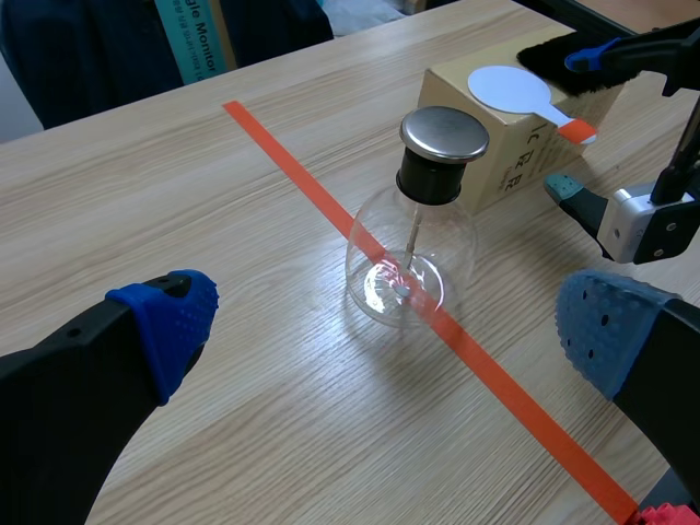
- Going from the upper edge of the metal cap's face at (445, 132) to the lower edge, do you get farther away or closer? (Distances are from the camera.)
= Closer.
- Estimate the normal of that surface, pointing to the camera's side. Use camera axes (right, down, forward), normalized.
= (0.06, -0.60, -0.79)
